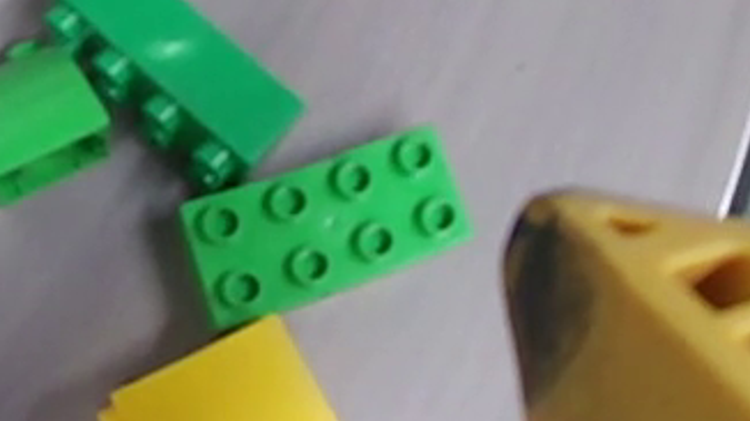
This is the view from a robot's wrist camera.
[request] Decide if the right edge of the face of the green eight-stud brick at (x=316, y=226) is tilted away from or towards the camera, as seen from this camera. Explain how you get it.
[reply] Normal (right, down, forward): (0.24, -0.20, -0.95)
Result: away
